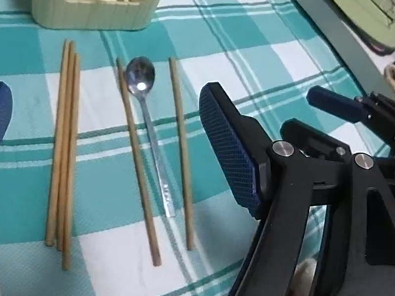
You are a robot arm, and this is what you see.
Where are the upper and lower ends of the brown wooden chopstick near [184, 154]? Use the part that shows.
[172, 57] and [190, 250]
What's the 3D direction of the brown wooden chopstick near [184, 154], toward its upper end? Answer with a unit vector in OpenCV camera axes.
[-0.14, -0.92, 0.37]
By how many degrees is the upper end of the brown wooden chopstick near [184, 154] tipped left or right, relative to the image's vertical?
Left by 5 deg.
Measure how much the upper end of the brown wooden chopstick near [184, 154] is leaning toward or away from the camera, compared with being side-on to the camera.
Away by 23 deg.
